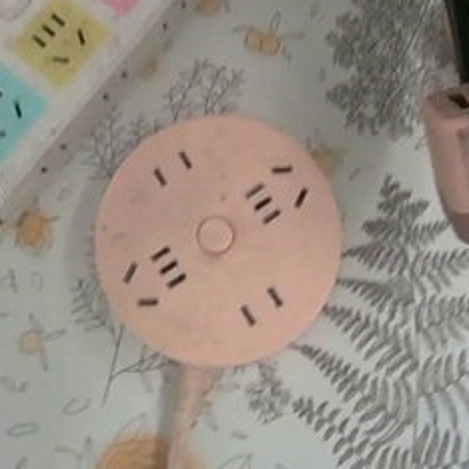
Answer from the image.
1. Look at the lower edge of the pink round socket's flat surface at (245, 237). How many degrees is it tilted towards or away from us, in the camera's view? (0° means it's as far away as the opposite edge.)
towards us by 6°
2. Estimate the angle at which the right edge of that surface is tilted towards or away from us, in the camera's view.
towards us by 5°
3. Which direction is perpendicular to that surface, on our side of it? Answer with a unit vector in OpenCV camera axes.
(-0.11, -0.11, -0.99)
